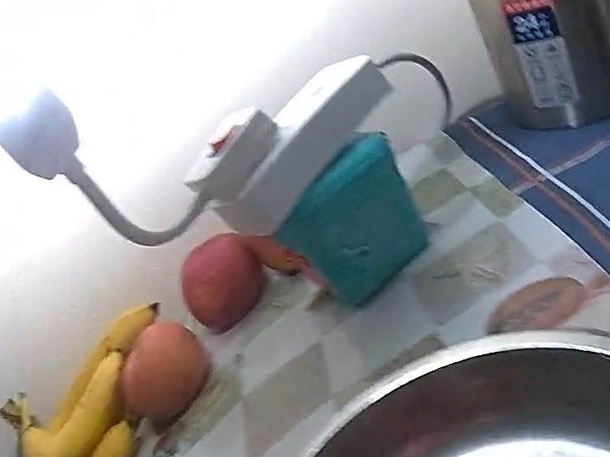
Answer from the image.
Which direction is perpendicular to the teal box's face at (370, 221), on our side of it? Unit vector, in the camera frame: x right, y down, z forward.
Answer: [0.41, 0.18, -0.89]
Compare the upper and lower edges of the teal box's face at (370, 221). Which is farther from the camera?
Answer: Lower
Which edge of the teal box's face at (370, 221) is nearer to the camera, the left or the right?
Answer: Left
